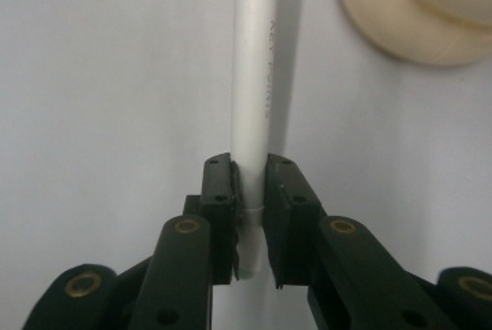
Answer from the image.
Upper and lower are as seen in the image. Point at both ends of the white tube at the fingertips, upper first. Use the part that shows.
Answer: <253, 0> and <249, 277>
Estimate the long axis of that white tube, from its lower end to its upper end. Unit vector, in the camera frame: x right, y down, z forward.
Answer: [0.01, -0.94, -0.35]
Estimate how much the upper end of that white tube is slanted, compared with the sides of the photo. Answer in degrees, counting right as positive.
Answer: 1
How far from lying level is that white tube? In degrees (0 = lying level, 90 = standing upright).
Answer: 28°
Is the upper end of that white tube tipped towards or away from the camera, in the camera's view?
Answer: Towards
